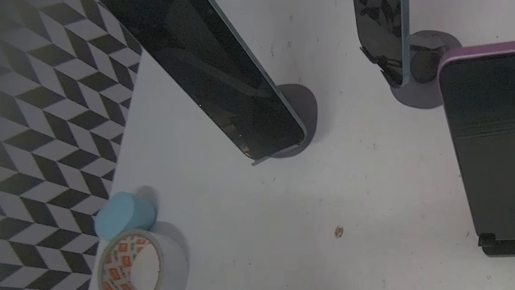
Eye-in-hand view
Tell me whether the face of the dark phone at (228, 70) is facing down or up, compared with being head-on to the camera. Down
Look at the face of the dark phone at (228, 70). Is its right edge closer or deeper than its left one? Closer
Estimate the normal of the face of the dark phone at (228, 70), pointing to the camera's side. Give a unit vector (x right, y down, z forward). (-0.13, 0.61, -0.78)
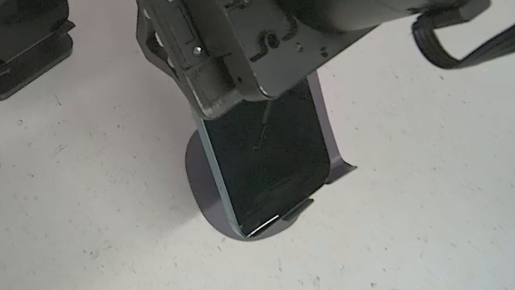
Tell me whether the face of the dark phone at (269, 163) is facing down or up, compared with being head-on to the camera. Down
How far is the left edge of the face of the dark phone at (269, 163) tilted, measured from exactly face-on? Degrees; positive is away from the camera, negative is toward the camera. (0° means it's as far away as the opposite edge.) -40
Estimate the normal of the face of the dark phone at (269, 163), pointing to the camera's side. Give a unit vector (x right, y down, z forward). (0.61, 0.24, -0.76)
